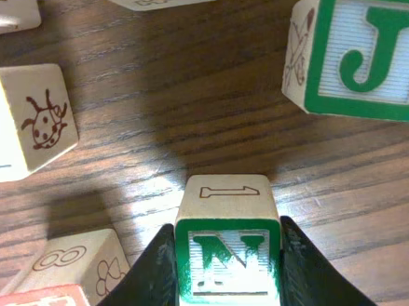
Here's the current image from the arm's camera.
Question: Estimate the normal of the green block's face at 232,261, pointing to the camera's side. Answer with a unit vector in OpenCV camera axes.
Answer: [-0.06, 0.21, -0.98]

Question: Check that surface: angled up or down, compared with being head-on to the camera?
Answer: down

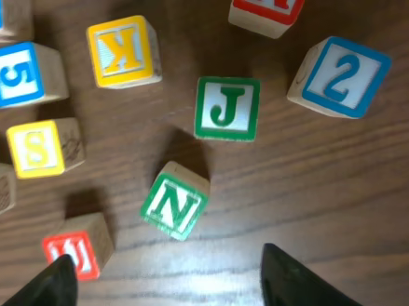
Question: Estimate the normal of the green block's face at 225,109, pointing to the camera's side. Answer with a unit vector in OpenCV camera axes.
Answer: [-0.03, 0.16, -0.99]

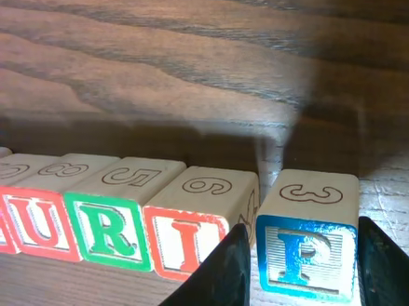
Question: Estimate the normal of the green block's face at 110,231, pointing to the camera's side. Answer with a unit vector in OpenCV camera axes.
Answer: [-0.45, 0.35, -0.82]

